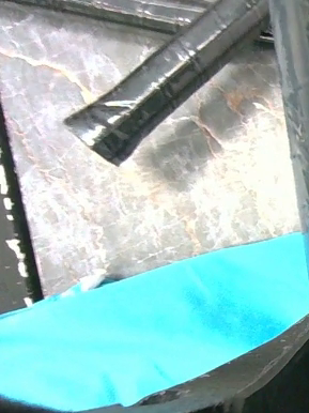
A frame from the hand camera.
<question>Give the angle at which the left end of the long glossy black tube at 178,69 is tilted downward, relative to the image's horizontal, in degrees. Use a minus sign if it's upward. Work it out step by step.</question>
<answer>Ends: left 86,144; right 265,0
Result: 39</answer>
